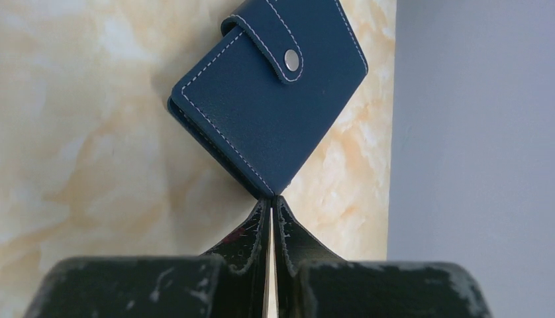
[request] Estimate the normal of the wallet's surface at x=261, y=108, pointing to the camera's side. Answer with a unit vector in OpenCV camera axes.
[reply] [0.57, 0.10, -0.81]
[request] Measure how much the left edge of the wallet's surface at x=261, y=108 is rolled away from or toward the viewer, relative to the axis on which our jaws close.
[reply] 35 degrees toward
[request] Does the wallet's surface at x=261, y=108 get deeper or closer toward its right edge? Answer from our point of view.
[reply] Deeper
